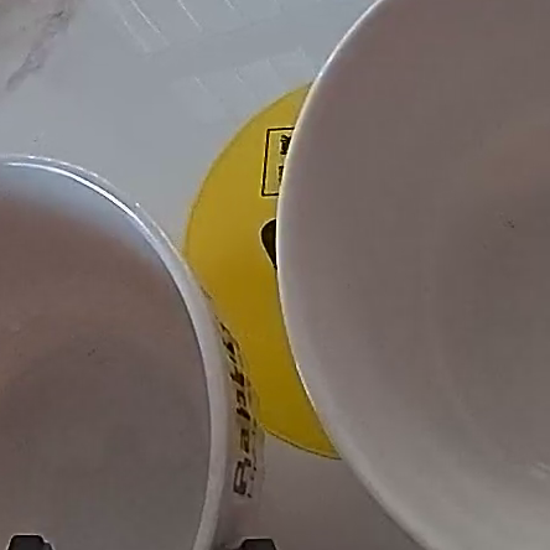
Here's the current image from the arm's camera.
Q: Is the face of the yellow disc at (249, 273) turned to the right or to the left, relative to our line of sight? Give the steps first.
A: Normal (right, down, forward): x=-0.31, y=-0.33, z=-0.90
Result: To the left
